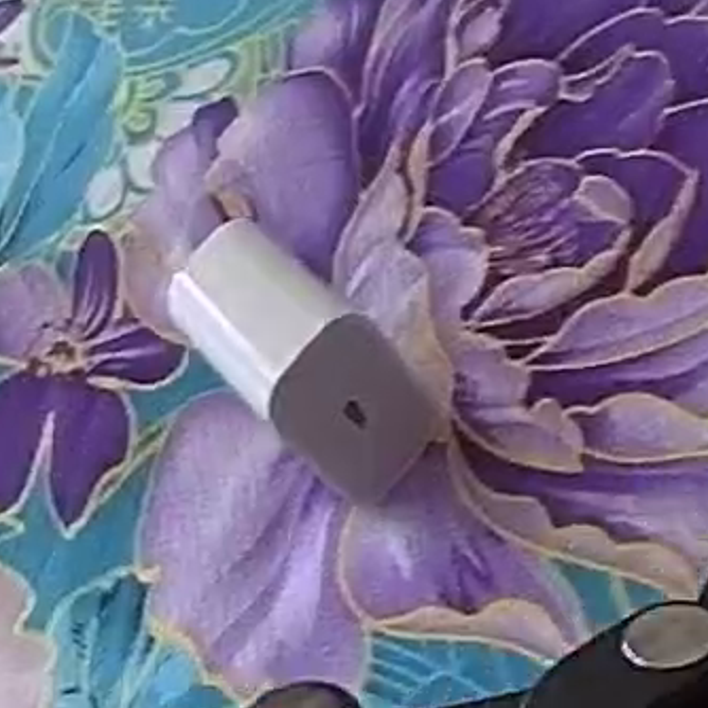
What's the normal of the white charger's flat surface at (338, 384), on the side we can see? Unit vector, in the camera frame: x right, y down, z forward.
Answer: [0.54, 0.42, -0.73]
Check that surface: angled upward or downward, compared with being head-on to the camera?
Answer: Down
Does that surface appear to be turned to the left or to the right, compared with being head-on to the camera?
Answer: Right
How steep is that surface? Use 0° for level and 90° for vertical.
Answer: 86°
